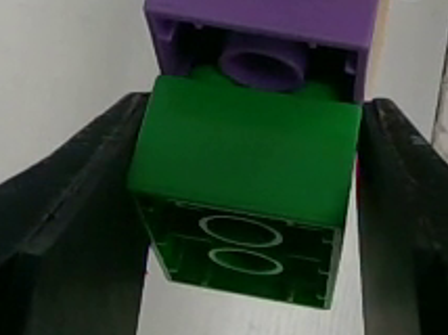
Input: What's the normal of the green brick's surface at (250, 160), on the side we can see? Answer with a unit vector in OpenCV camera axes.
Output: [-0.09, -0.35, -0.93]
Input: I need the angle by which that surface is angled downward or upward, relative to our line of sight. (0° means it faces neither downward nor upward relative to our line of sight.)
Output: 21° up
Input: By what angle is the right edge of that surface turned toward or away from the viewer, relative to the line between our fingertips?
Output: 2° toward
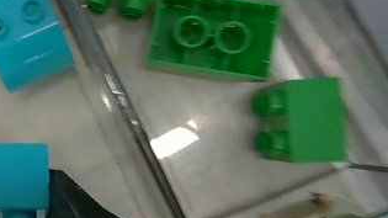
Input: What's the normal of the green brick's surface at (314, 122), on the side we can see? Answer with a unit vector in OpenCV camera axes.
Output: [0.17, -0.07, -0.98]
